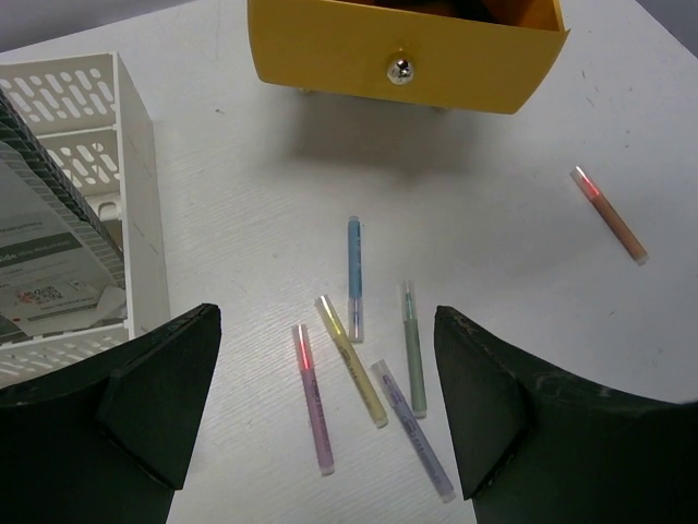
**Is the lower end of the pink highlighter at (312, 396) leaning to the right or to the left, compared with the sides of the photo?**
to the right

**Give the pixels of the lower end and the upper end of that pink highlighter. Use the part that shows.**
(328, 474) and (298, 324)

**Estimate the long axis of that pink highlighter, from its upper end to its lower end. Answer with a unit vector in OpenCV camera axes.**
[0.23, 0.90, -0.37]

